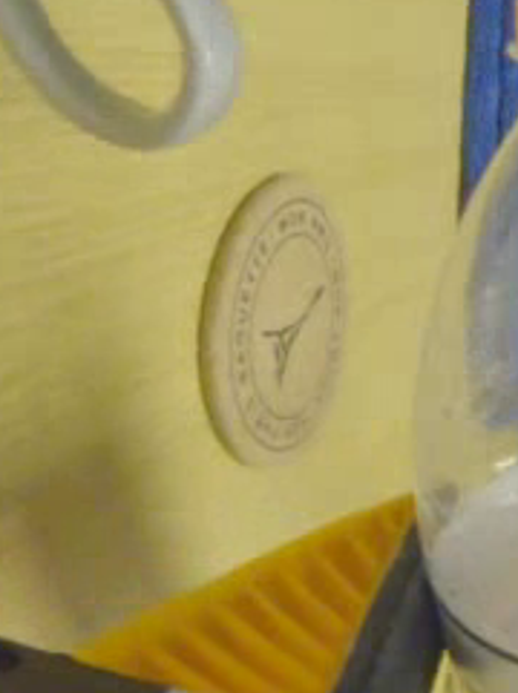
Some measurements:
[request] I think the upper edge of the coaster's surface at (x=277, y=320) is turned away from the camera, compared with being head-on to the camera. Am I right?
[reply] Nope
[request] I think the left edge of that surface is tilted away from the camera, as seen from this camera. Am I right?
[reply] Nope
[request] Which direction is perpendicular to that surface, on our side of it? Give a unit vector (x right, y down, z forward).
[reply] x=0.87, y=0.09, z=-0.48
